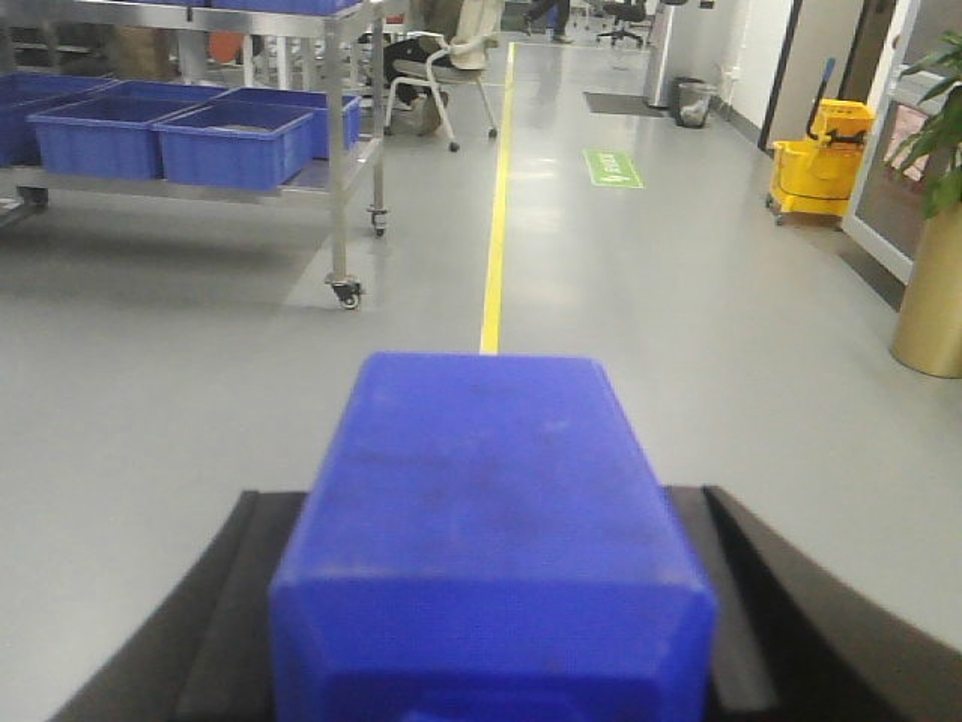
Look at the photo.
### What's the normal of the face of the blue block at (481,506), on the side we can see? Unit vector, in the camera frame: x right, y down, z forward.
(0.04, -0.91, -0.41)

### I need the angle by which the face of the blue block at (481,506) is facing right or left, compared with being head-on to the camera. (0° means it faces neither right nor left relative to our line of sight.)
4 degrees right

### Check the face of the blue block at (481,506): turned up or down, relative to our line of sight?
Up

